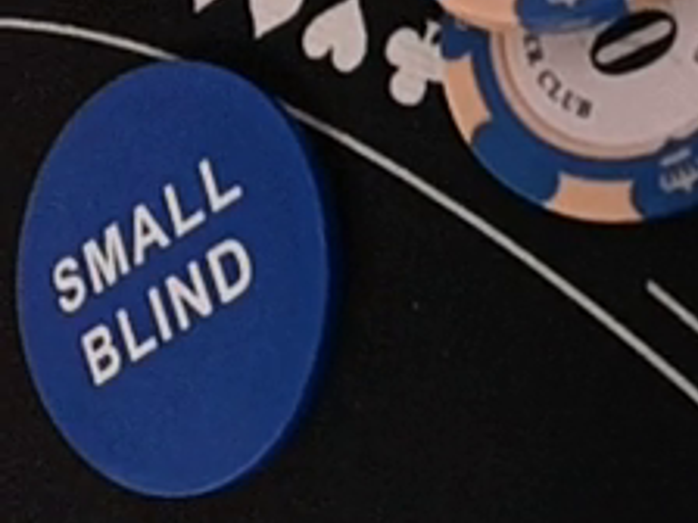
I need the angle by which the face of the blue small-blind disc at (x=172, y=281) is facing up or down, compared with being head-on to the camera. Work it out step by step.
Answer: Normal (right, down, forward): (-0.50, -0.05, -0.86)
Result: Up by 3°.
